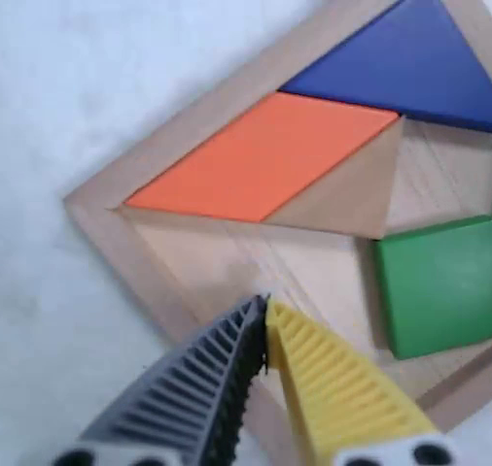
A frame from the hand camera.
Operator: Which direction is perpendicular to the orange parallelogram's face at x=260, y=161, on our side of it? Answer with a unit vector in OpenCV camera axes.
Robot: (-0.01, 0.09, -1.00)
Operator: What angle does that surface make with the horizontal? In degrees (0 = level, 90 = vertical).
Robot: 2°
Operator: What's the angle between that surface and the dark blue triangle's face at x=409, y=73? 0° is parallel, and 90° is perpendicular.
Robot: 1°
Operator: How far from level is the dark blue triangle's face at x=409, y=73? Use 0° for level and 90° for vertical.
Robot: 1°
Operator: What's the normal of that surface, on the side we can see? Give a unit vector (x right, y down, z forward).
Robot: (-0.01, 0.08, -1.00)
